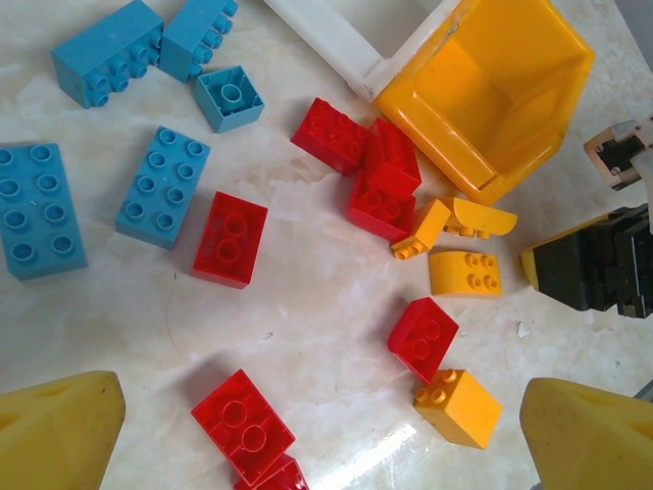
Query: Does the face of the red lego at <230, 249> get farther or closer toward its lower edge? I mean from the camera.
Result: closer
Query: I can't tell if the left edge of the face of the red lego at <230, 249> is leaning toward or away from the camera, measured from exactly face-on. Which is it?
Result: toward
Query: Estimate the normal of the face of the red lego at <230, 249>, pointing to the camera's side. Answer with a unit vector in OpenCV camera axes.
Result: [0.39, -0.29, -0.87]
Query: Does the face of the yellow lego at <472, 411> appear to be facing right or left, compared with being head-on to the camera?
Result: right
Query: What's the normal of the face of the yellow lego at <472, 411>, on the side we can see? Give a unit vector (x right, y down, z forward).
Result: [0.39, -0.26, -0.88]
